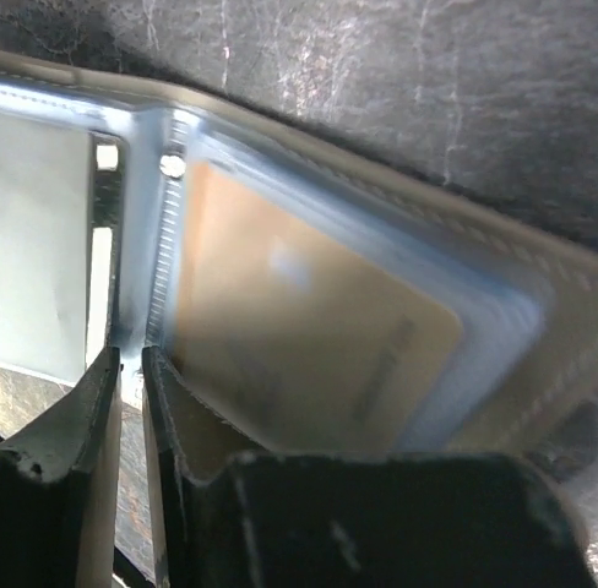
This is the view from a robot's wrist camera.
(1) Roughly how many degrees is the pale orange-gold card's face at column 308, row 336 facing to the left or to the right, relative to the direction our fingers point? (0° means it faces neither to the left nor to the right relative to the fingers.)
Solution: 41° to the left
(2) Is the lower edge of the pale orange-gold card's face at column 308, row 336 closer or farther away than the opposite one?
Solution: farther away
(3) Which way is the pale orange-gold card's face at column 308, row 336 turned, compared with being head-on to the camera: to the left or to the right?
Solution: to the left
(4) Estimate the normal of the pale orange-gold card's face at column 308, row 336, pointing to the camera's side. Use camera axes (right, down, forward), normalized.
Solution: (-0.43, 0.43, -0.79)
